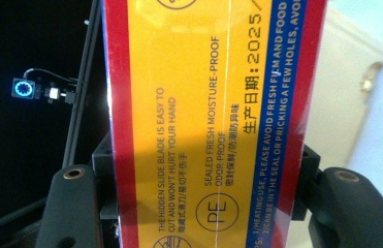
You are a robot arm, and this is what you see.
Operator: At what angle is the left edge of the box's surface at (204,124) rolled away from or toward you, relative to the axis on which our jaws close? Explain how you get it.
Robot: Normal (right, down, forward): [0.07, 0.31, -0.95]
Line between the fingertips: [1.00, 0.01, 0.09]
Result: away from me by 1 degree
